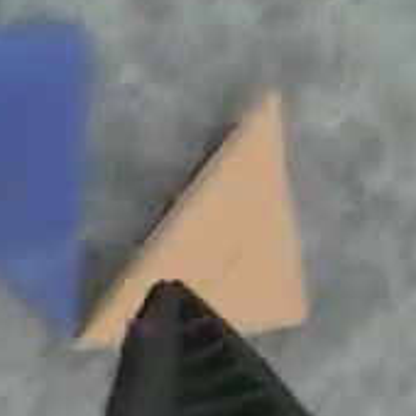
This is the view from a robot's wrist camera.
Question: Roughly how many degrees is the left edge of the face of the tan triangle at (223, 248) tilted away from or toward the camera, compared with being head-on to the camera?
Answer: 23° toward

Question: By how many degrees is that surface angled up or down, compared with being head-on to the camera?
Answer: 9° down

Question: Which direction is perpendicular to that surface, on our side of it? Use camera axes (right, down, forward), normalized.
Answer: x=0.38, y=0.10, z=-0.92

